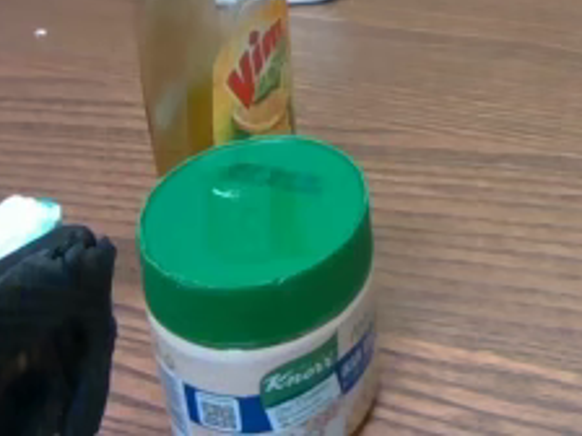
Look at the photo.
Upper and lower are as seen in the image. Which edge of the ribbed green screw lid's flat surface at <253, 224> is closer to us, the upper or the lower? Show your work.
Normal (right, down, forward): (-0.10, -0.74, -0.67)
Result: Lower.
